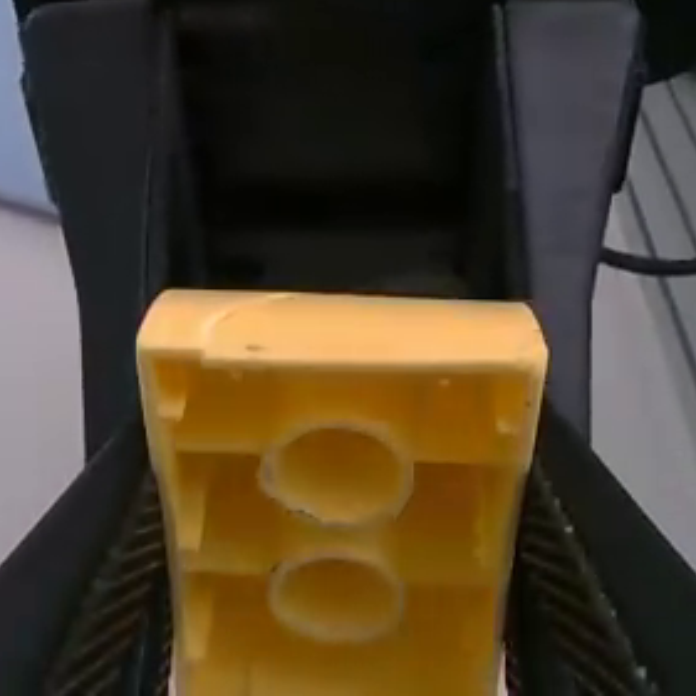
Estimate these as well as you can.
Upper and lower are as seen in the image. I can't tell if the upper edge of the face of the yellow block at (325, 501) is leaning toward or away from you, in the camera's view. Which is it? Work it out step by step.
Normal (right, down, forward): (0.00, 0.61, -0.79)
Result: toward
